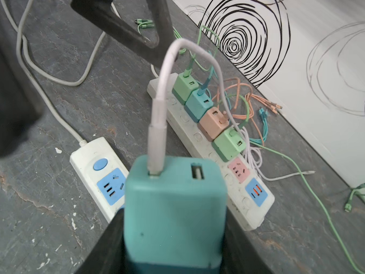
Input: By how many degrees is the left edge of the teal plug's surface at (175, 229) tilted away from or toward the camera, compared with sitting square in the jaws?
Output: 2° away.
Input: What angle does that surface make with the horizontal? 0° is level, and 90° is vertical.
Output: 50°.
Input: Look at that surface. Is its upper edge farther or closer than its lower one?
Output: Closer.
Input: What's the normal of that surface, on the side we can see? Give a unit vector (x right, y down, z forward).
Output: [0.03, 0.30, -0.95]
